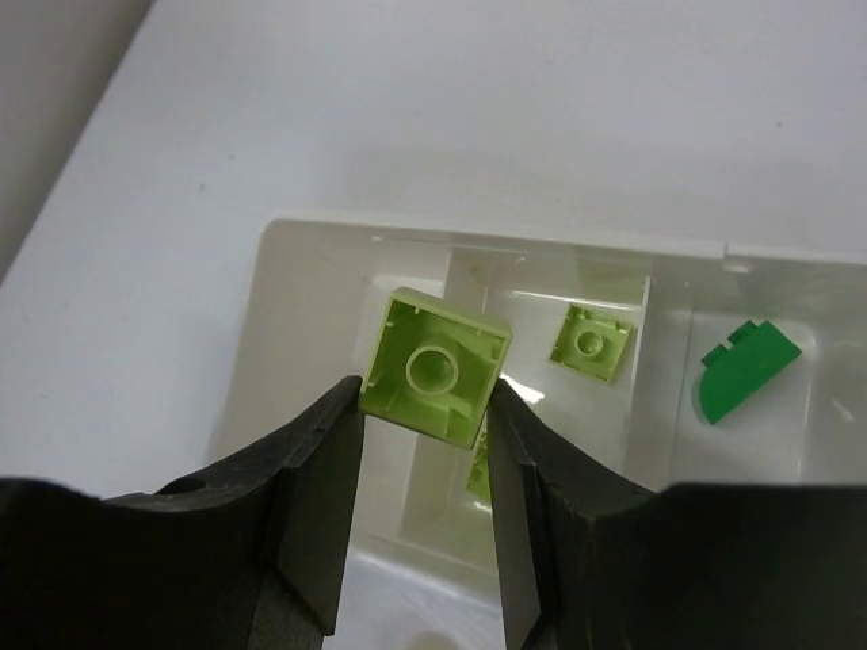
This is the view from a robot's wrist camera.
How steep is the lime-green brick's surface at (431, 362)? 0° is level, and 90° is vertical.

21 deg

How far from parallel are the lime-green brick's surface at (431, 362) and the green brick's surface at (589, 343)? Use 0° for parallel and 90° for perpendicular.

23 deg

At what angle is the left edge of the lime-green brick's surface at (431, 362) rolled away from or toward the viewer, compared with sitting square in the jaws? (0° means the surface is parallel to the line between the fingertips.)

away by 2 deg

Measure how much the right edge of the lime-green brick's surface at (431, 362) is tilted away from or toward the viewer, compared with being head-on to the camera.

toward by 4 deg

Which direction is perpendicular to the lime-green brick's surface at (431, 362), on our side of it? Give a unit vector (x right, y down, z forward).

(-0.06, 0.04, -1.00)

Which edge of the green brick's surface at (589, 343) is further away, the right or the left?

left

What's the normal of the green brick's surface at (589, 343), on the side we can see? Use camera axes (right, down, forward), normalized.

(-0.44, -0.07, -0.90)

